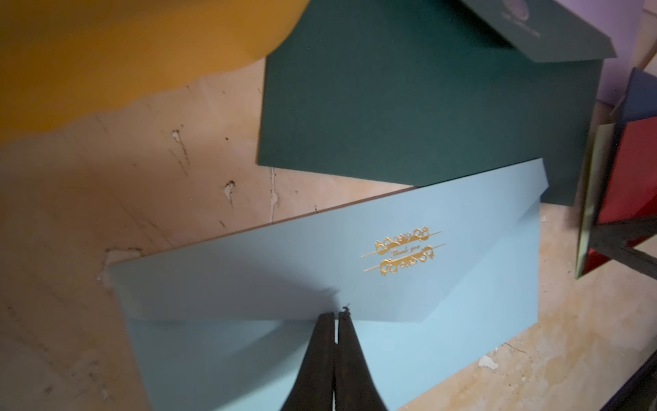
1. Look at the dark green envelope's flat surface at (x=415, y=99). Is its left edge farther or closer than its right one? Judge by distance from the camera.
closer
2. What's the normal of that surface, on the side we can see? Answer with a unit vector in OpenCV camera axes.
x=0.35, y=0.15, z=-0.92
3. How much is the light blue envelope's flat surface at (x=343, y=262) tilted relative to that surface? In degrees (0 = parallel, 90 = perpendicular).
1 degree
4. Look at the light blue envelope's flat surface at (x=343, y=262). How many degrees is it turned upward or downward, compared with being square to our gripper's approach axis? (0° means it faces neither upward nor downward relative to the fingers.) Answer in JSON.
{"direction": "up", "degrees": 19}
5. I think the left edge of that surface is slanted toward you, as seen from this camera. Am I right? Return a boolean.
true
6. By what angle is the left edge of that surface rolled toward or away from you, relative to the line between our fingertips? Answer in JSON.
{"direction": "toward", "degrees": 21}
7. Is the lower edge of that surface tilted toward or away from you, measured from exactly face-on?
away
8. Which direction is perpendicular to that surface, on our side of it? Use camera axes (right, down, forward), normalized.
x=0.35, y=0.16, z=-0.92
